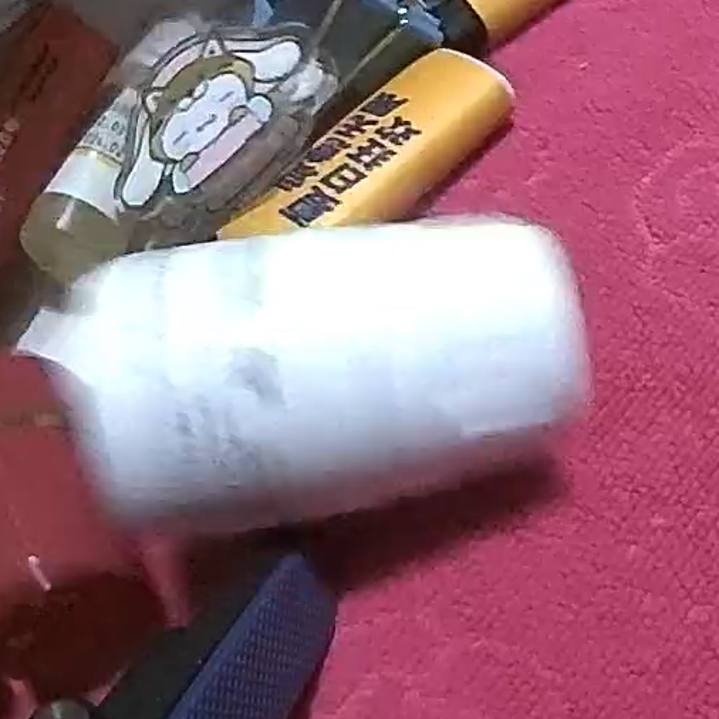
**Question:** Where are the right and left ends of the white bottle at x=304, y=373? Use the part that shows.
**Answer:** x=583, y=327 and x=29, y=418

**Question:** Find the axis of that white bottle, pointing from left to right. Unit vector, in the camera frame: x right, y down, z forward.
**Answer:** [0.98, -0.16, -0.14]

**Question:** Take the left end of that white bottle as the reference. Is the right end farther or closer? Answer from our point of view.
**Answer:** closer

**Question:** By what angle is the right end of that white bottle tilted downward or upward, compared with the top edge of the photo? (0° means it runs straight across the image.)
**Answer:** 9° up

